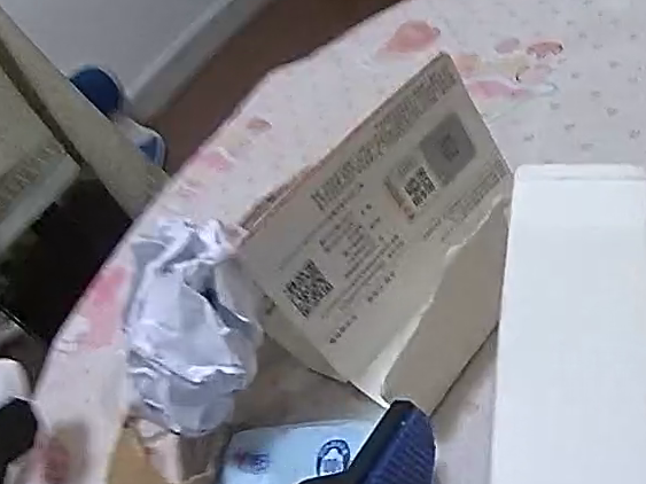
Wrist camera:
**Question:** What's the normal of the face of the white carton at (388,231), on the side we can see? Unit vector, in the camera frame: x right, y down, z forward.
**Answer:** x=0.42, y=0.15, z=-0.90

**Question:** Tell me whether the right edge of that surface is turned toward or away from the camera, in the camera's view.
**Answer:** away from the camera

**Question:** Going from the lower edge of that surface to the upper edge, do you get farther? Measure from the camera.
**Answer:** no

